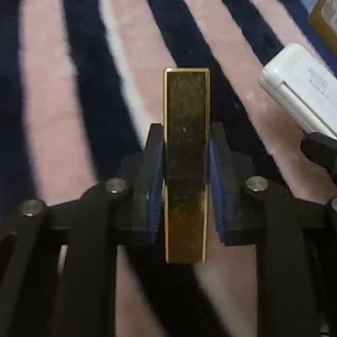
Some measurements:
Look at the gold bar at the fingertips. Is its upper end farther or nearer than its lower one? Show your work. Ends: upper (188,68); lower (183,263)
Axis, lower to upper (right, down, forward): [0.02, -0.97, -0.24]
Result: Nearer.
